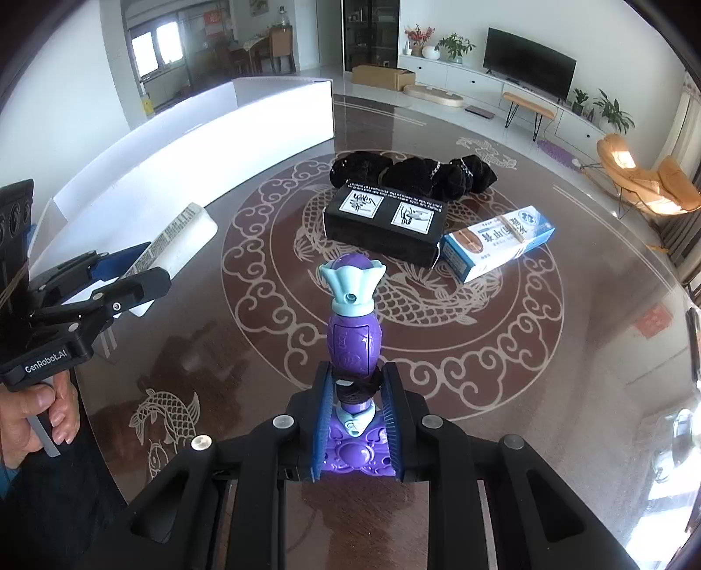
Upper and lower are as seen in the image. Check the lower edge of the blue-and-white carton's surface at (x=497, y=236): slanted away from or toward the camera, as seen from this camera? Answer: Toward.
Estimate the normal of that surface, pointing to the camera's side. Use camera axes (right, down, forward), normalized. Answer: (-0.02, -0.53, -0.85)
